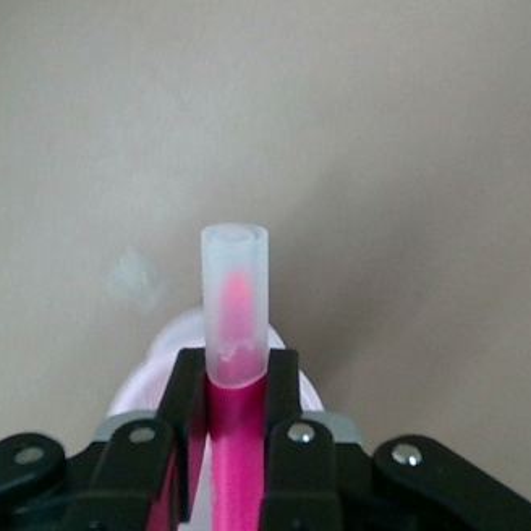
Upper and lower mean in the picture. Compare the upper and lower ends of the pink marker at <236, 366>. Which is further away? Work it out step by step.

Ends: upper <238, 224>; lower <234, 530>
Axis, lower to upper (right, down, forward): [0.02, -0.97, -0.23]
Result: The lower end.

